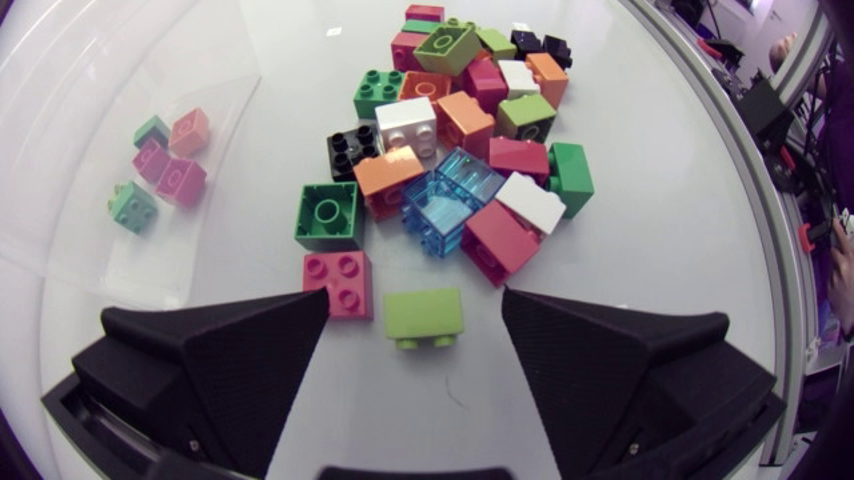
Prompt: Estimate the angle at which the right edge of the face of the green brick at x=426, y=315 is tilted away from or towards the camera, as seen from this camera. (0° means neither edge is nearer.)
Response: towards by 1 degree

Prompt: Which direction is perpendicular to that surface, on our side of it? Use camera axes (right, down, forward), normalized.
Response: (-0.01, -0.36, -0.93)

